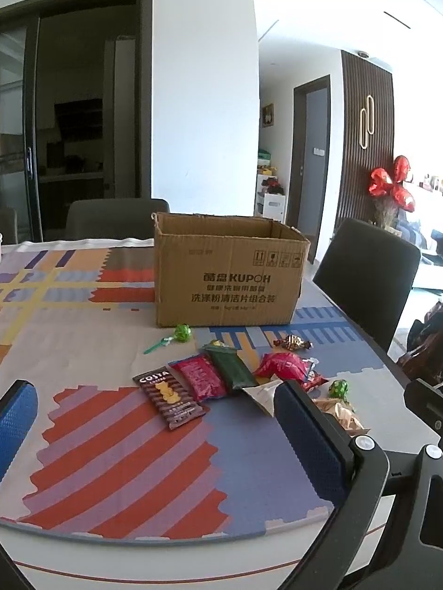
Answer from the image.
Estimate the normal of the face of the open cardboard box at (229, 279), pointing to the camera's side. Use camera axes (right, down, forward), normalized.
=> x=0.20, y=0.49, z=-0.85
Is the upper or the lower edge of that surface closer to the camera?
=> The upper edge.
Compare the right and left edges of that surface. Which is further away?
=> The right edge.
